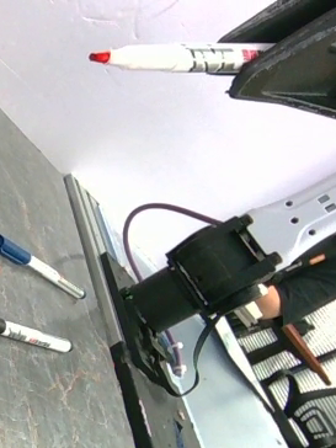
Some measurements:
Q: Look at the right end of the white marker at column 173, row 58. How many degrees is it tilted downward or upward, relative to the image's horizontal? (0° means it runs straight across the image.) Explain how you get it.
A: Ends: right column 268, row 57; left column 88, row 58
Result: 0 deg
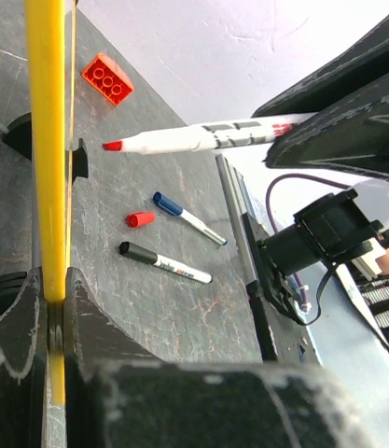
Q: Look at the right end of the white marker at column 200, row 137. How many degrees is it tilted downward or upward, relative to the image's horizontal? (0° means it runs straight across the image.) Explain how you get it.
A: Ends: right column 314, row 123; left column 103, row 149
Result: 7 deg upward
